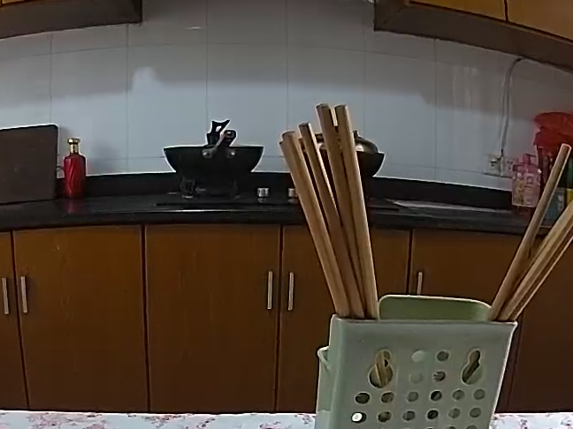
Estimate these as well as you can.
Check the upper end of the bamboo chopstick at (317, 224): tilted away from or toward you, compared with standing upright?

toward

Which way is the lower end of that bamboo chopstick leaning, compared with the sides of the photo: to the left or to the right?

right

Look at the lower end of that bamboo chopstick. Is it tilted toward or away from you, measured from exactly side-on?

away

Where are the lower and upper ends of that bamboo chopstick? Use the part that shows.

(344, 317) and (286, 132)

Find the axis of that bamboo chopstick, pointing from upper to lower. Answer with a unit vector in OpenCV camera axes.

(0.29, 0.88, 0.38)

